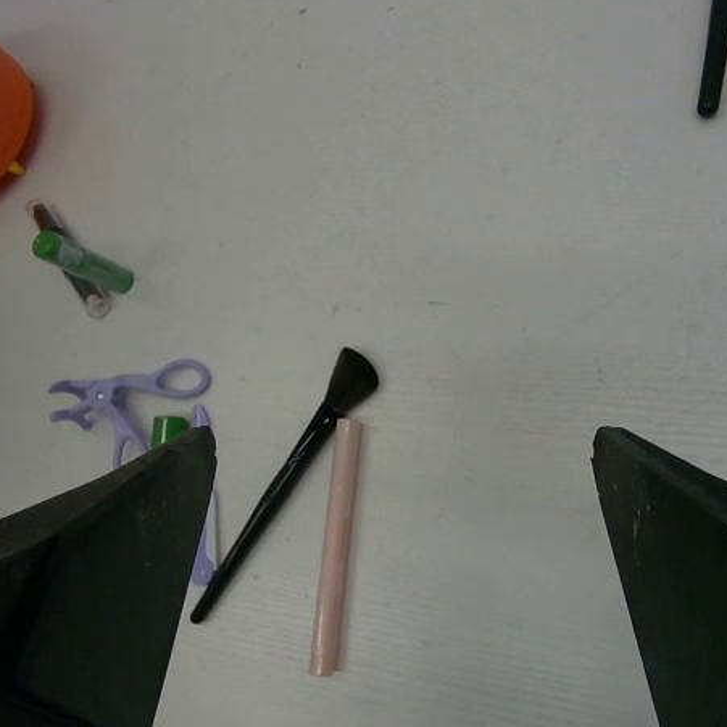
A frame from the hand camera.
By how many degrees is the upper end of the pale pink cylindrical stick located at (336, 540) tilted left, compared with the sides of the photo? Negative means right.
-6
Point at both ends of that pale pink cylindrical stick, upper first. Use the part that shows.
(349, 420) and (322, 675)
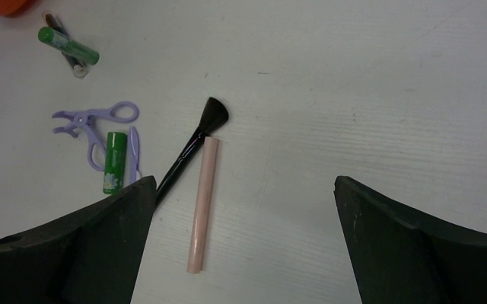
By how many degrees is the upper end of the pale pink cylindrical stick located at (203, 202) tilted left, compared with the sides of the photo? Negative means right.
-8
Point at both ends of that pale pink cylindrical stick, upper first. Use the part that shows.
(211, 137) and (193, 273)
